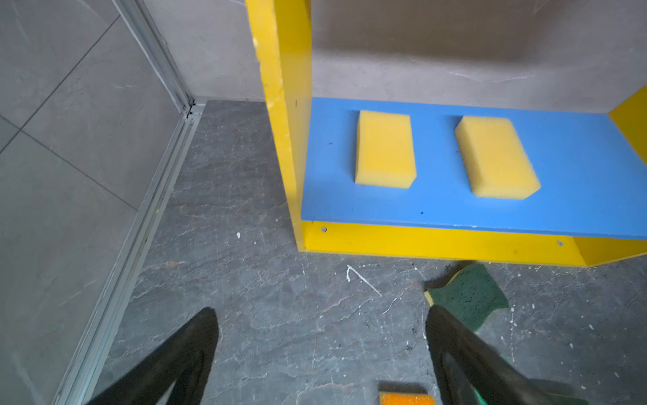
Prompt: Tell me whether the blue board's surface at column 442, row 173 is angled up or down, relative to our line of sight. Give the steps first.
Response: Normal (right, down, forward): x=0.03, y=-0.45, z=-0.89
Result: up

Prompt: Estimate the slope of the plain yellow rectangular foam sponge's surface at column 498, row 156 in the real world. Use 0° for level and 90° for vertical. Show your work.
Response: Normal (right, down, forward): x=0.03, y=-0.45, z=-0.89
Up: x=0.03, y=-0.46, z=-0.89
Result: 1°

